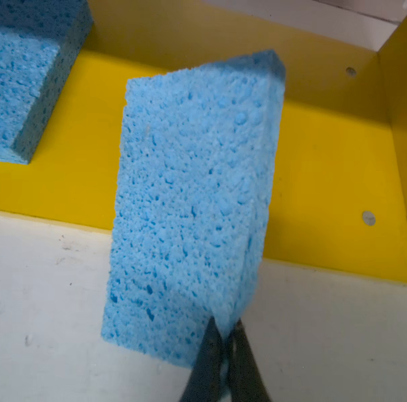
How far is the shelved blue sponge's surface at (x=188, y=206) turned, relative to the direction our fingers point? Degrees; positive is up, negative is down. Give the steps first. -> Normal (right, down, forward): [-0.54, -0.01, -0.84]
Fingers: [0.07, -0.46, 0.88]
Result: 29
